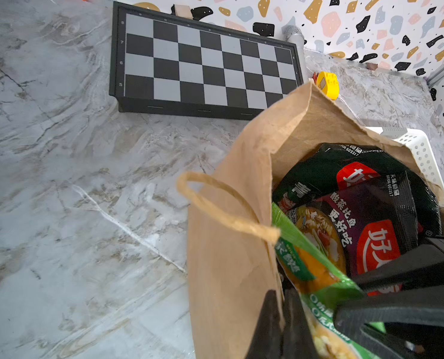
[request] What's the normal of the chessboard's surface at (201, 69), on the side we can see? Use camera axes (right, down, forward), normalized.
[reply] x=0.08, y=-0.30, z=-0.95
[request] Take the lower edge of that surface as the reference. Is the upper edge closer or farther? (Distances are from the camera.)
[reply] Farther.
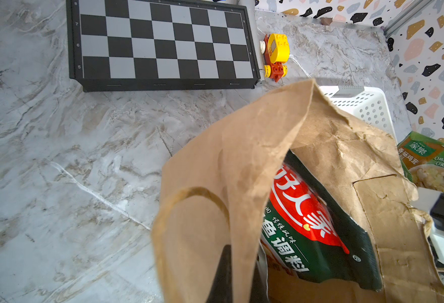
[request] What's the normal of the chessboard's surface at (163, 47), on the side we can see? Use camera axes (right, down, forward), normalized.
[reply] x=0.18, y=-0.20, z=-0.96
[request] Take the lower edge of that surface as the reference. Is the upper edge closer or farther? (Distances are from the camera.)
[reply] Farther.
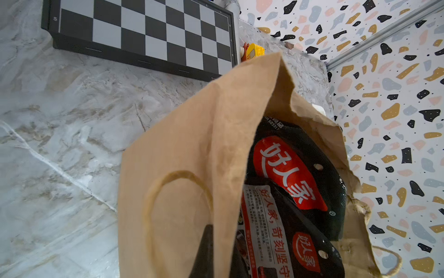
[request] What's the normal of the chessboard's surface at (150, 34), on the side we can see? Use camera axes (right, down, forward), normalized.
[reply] x=0.50, y=-0.17, z=-0.85
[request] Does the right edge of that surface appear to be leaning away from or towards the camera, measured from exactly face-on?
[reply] Away.
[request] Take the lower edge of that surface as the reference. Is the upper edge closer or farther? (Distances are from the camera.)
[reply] Farther.
